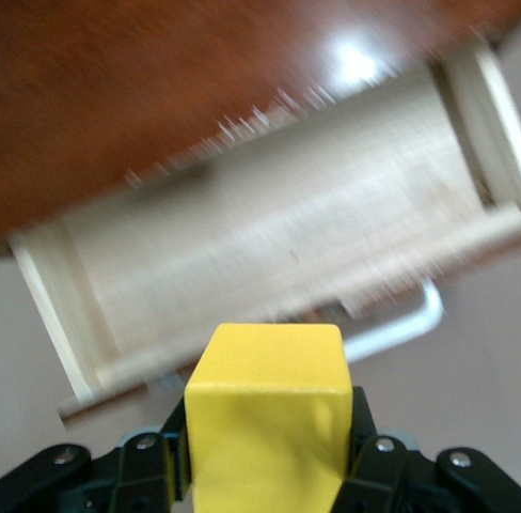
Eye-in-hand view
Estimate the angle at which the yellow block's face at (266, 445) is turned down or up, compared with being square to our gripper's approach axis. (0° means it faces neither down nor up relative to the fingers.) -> 5 deg down.
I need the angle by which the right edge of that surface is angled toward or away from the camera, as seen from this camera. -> 5 deg toward.
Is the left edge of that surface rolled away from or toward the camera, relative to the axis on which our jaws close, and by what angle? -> 0 deg.
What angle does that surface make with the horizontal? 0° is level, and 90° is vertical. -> 11 deg.
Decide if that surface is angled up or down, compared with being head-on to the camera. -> Down.
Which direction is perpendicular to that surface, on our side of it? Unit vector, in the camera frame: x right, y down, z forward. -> (-0.10, 0.20, -0.97)
